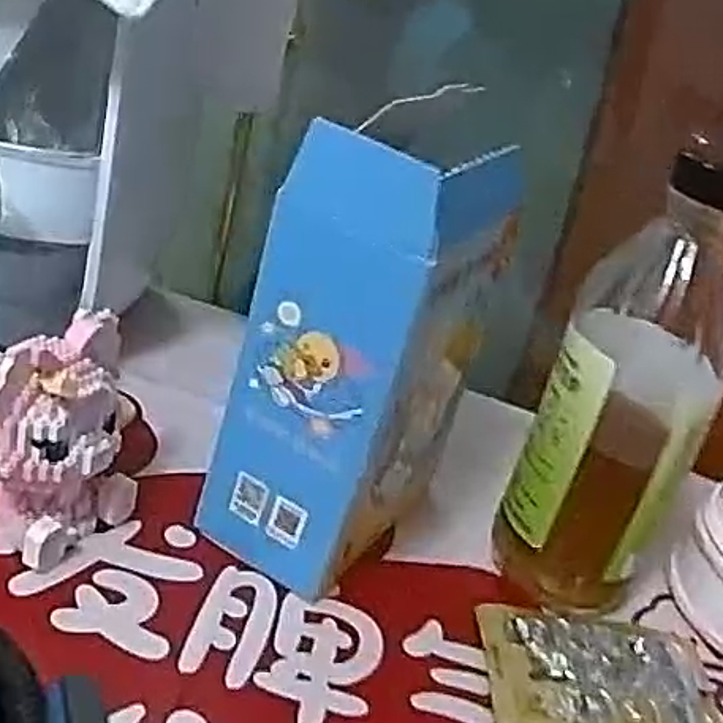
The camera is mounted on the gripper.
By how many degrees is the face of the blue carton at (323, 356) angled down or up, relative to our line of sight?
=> down by 19 degrees
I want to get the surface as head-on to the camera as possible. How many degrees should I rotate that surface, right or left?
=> turn it right by 31 degrees
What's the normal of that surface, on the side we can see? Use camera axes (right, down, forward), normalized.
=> (-0.46, 0.28, -0.84)
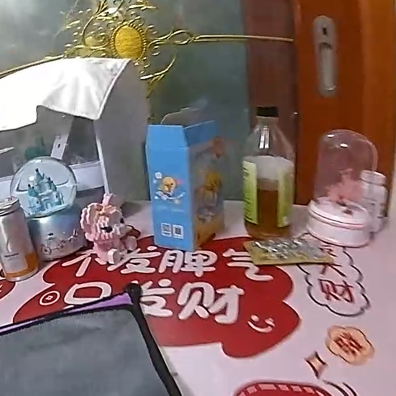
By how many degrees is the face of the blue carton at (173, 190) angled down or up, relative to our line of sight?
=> down by 19 degrees
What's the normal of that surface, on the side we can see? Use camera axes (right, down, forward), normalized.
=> (-0.43, 0.30, -0.85)
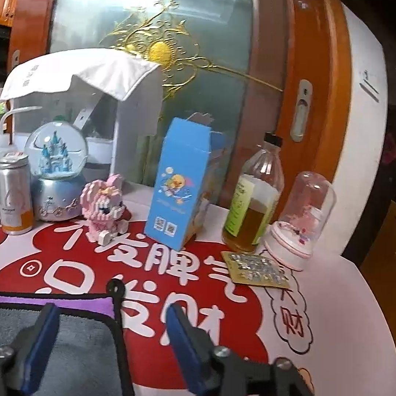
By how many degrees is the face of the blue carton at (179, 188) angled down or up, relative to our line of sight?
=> down by 13 degrees
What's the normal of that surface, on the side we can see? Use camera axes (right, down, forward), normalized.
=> (-0.33, 0.24, -0.91)
